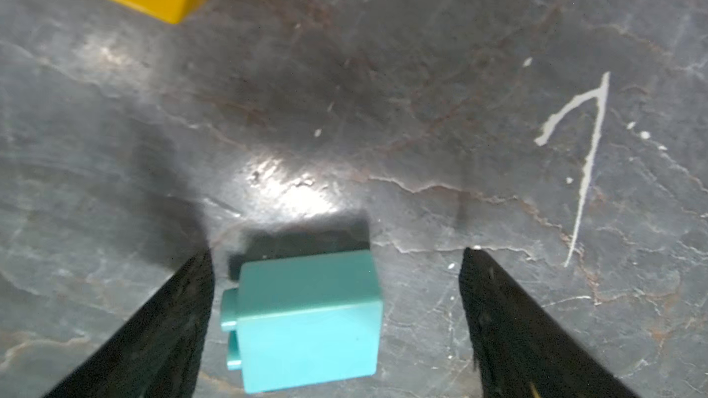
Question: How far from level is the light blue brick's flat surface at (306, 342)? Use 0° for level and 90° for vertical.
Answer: 0°

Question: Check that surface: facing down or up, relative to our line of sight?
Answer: down

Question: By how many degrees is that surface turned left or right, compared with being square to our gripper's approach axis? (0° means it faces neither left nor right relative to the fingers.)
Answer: 8° right

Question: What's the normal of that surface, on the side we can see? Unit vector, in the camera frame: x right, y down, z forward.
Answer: [0.18, 0.65, -0.74]

